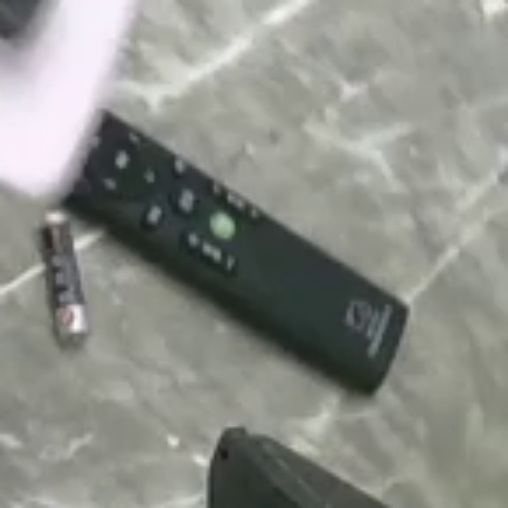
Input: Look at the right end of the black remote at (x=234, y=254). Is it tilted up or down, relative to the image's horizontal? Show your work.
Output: Ends: right (x=398, y=360); left (x=77, y=153)
Result: Down
